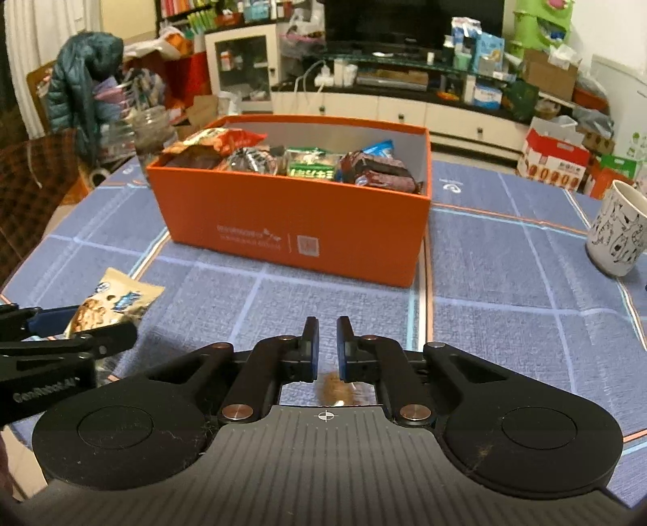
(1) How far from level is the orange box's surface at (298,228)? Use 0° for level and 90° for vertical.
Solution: 89 degrees
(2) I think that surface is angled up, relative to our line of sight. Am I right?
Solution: no
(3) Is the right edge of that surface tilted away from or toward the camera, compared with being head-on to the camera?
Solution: toward
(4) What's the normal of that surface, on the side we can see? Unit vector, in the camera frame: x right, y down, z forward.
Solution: (-0.28, 0.69, -0.67)
